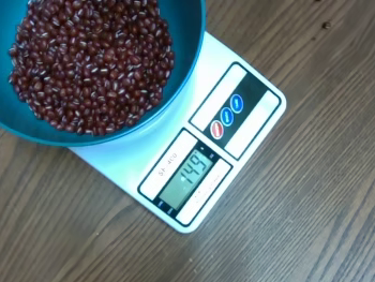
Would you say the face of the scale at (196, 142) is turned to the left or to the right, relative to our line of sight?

right

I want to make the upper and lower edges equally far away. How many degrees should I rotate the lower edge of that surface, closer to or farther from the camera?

turn it 7 deg farther from the camera

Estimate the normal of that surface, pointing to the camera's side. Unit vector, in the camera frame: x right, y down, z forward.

(0.12, -0.12, -0.99)

